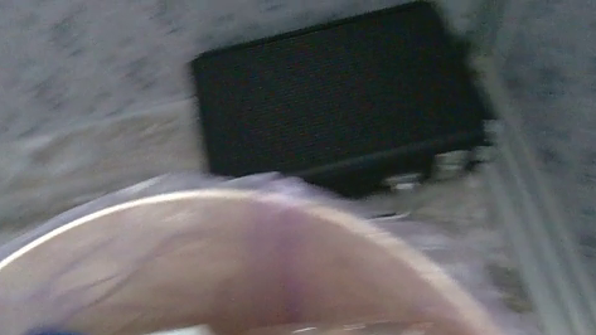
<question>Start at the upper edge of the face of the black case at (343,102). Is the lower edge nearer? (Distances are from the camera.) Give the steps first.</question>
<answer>Normal (right, down, forward): (-0.09, -0.60, -0.80)
Result: Yes.</answer>
